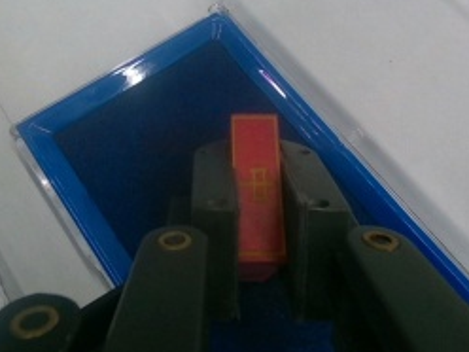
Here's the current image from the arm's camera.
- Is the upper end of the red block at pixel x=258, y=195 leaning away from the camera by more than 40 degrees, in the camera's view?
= no
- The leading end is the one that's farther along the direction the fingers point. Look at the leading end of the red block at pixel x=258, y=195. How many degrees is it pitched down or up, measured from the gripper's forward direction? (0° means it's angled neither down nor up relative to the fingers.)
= up by 47 degrees
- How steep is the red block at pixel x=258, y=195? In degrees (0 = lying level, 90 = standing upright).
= 3 degrees
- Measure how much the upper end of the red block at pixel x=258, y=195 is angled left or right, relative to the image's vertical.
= left by 4 degrees
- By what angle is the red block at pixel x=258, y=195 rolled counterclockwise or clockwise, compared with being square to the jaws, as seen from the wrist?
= counterclockwise by 2 degrees
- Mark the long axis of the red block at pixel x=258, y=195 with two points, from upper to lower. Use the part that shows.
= x=252, y=113 and x=265, y=280
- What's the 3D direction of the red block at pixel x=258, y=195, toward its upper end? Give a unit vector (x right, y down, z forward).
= (-0.05, -0.93, 0.37)
